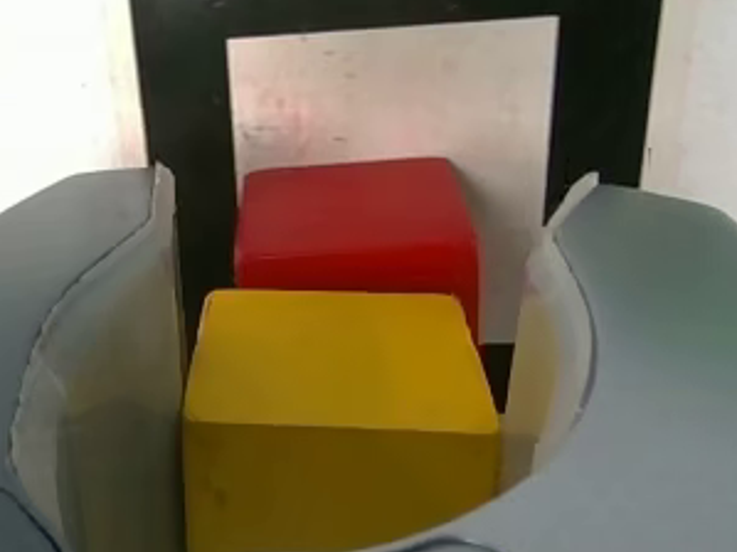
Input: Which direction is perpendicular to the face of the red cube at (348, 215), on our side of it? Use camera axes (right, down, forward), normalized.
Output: x=-0.04, y=-0.87, z=-0.49
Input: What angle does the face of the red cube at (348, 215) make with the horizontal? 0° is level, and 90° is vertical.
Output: 88 deg
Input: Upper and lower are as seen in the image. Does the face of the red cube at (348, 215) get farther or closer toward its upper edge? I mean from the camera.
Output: farther
